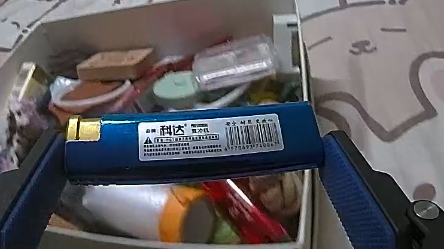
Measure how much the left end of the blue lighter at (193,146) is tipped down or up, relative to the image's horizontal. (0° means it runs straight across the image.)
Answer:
Down by 5°.
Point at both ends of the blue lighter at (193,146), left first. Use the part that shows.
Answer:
(64,153) and (320,130)
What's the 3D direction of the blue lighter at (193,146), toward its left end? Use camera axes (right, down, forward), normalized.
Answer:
(-0.99, 0.10, -0.09)
